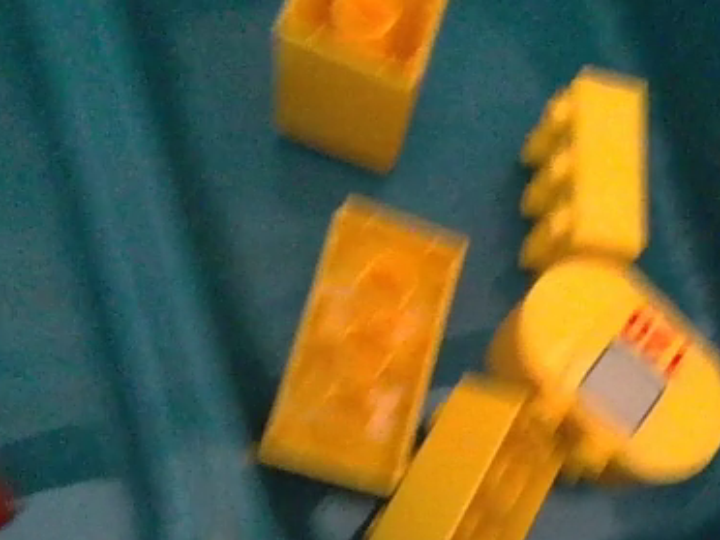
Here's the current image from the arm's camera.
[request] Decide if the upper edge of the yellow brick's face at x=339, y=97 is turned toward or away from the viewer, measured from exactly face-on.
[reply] toward the viewer
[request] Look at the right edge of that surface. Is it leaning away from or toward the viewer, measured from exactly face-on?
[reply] toward the viewer
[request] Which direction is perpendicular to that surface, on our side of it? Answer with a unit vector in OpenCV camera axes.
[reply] x=-0.31, y=0.85, z=-0.42
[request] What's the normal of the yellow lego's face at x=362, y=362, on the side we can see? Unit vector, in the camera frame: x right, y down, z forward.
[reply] x=0.14, y=-0.38, z=-0.92
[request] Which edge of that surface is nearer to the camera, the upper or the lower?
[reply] the lower edge
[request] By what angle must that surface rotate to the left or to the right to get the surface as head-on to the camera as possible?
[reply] turn it 8 deg to the left
